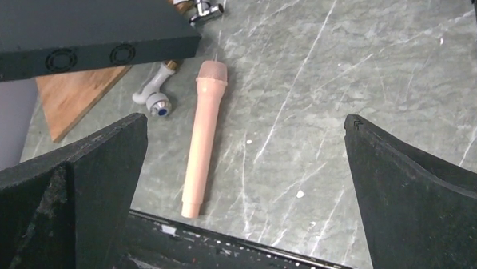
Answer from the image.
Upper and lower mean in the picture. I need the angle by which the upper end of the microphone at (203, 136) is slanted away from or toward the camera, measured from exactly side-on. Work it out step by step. Ends: upper (216, 61); lower (189, 218)
Axis, lower to upper (right, down, forward): x=0.16, y=-0.99, z=-0.06
Result: Toward the camera by 5 degrees
